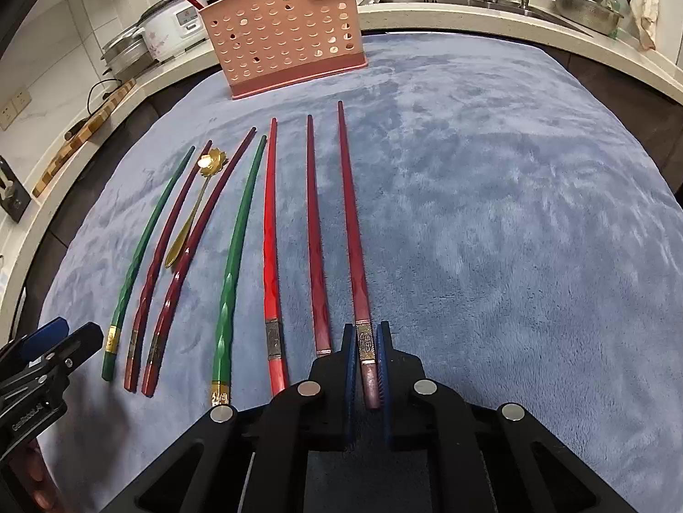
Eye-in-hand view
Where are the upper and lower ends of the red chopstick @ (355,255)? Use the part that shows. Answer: (339,100) and (373,409)
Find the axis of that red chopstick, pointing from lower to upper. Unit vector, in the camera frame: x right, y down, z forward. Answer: [-0.06, -0.83, 0.56]
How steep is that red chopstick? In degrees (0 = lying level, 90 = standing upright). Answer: 0 degrees.
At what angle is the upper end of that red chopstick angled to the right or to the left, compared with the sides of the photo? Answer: 6 degrees to the left.
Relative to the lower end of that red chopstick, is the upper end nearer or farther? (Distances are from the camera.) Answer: Farther.
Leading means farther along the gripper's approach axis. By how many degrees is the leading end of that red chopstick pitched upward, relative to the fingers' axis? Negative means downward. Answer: 43
